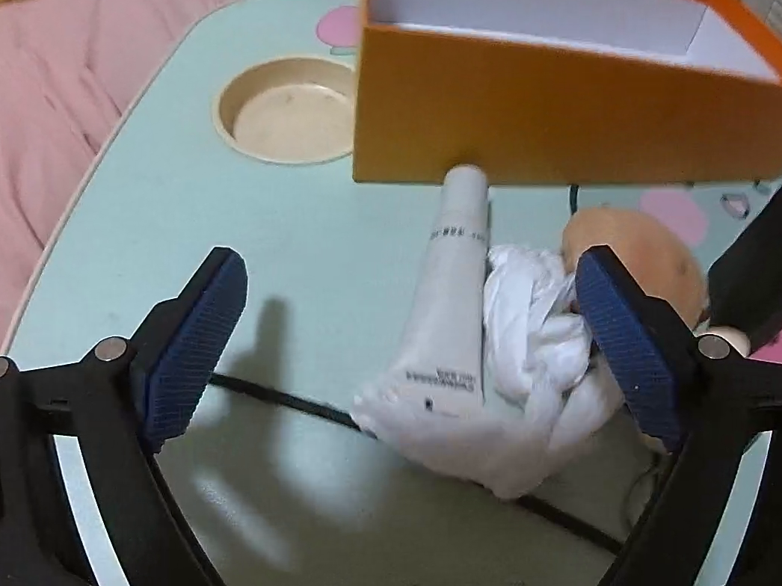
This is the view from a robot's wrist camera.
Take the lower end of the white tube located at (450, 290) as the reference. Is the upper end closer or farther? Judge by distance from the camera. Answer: Farther
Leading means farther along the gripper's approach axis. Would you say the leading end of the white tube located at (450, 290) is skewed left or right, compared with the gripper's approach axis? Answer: Right
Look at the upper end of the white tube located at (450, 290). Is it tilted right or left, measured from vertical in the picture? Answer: Right
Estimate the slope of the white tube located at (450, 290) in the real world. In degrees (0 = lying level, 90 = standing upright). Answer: 6°
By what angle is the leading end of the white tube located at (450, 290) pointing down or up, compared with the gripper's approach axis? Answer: Up by 17°
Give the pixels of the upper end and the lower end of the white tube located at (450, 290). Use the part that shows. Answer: (467, 165) and (431, 413)
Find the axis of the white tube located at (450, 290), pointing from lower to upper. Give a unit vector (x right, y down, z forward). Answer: (0.20, -0.79, 0.58)
